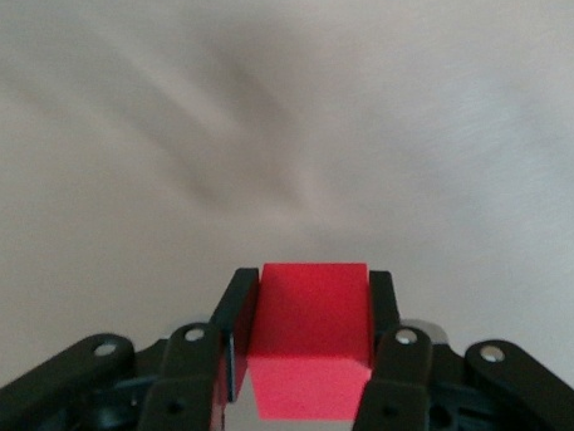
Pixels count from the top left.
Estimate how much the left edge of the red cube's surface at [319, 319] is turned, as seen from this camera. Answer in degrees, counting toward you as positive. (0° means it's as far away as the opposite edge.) -5
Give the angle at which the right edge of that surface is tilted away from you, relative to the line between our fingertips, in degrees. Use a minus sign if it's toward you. -1
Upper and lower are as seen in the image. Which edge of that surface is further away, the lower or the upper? The upper edge.
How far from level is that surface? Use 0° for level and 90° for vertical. 76 deg.
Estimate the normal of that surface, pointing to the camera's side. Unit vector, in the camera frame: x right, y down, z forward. (-0.11, -0.71, -0.69)
